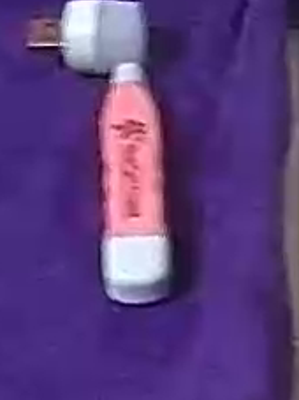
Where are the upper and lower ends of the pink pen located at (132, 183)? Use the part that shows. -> (125, 62) and (137, 304)
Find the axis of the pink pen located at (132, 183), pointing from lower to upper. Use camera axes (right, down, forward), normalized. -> x=-0.04, y=-0.71, z=0.71
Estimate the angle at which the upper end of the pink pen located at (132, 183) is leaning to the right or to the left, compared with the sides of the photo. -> 3 degrees to the left
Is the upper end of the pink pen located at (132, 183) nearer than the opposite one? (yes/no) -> No
